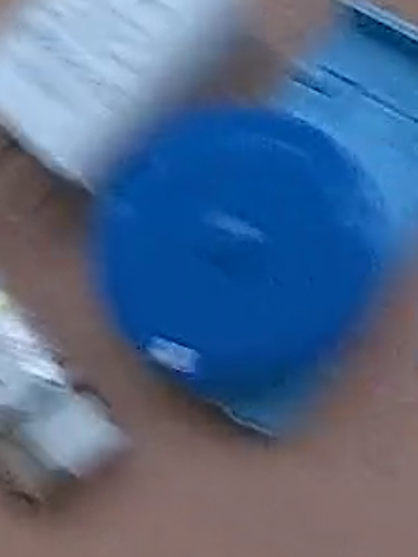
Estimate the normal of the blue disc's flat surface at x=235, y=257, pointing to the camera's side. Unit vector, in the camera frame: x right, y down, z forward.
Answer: x=-0.19, y=-0.15, z=-0.97
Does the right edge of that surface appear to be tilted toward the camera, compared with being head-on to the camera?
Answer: Yep
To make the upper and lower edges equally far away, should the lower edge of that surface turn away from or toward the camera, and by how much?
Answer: Turn it away from the camera by 9°
